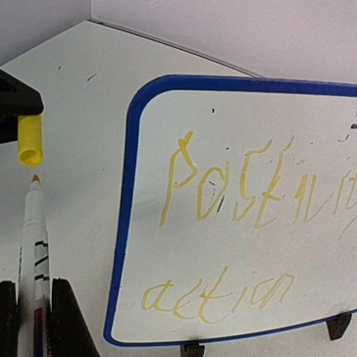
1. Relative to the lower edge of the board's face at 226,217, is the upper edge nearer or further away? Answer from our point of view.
Nearer.
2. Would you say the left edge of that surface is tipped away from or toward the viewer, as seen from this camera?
Toward the viewer.
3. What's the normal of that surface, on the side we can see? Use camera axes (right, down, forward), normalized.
[0.22, 0.55, -0.81]
